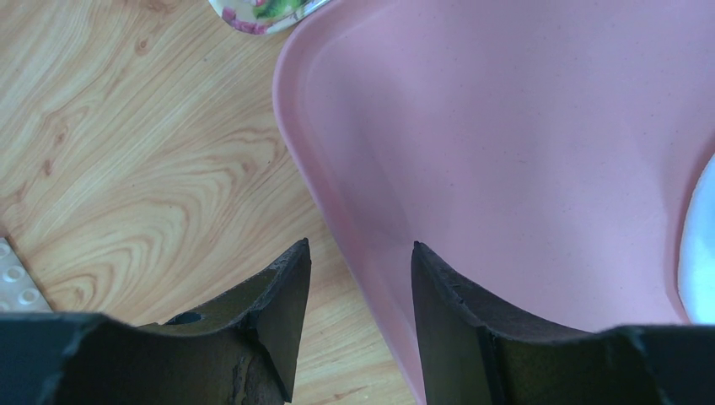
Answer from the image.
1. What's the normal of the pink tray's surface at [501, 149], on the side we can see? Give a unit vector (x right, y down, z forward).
x=-0.26, y=0.25, z=-0.93
